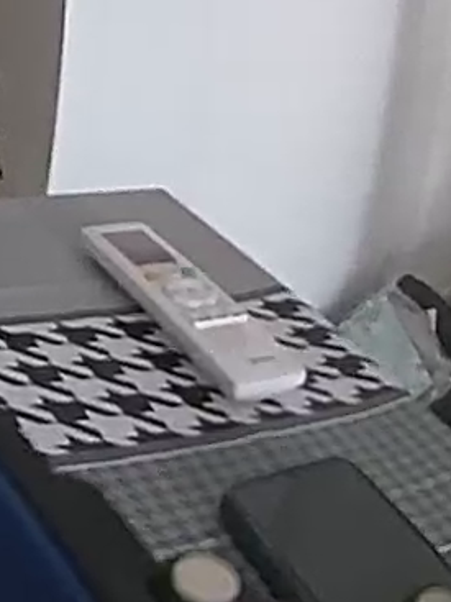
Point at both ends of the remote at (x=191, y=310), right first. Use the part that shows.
(x=286, y=405) and (x=92, y=217)

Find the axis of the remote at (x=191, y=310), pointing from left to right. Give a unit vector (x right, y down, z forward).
(0.56, 0.46, -0.69)

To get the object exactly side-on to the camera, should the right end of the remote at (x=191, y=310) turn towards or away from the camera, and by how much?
Turn it away from the camera by 46 degrees

